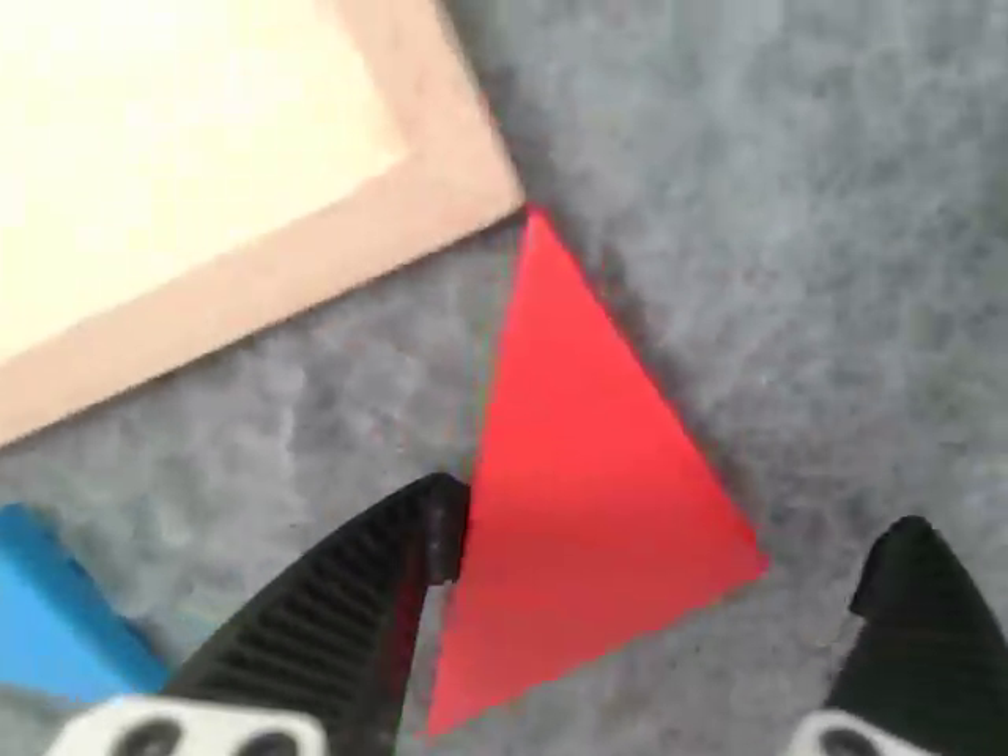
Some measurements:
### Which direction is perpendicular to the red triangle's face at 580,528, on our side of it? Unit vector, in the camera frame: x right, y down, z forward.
(-0.02, 0.43, -0.90)

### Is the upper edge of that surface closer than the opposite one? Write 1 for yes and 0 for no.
1

